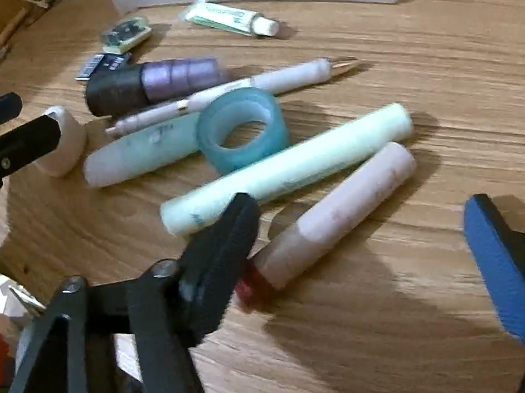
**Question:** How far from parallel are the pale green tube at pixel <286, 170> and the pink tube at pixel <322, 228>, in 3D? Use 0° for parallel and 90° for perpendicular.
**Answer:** 20 deg

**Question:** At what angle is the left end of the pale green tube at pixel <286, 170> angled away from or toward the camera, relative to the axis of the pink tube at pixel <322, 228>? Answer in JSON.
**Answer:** {"direction": "away", "degrees": 11}

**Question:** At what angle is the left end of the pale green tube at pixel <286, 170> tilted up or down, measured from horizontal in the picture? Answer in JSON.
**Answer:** {"direction": "down", "degrees": 22}

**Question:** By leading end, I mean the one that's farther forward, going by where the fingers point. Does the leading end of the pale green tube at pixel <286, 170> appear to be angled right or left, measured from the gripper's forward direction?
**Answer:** right

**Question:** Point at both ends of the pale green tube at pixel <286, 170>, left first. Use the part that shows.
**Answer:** <160, 218> and <411, 119>

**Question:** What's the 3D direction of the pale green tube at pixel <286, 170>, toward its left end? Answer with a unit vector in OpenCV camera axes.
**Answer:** [-0.92, 0.37, 0.12]

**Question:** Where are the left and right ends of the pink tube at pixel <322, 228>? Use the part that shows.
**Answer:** <234, 301> and <408, 150>

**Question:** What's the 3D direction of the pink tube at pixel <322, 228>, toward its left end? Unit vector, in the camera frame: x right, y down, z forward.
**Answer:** [-0.78, 0.62, -0.06]

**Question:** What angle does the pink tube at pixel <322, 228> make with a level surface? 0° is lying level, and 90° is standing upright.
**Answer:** 1 deg

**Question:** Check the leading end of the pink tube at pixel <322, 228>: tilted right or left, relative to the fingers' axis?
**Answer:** right

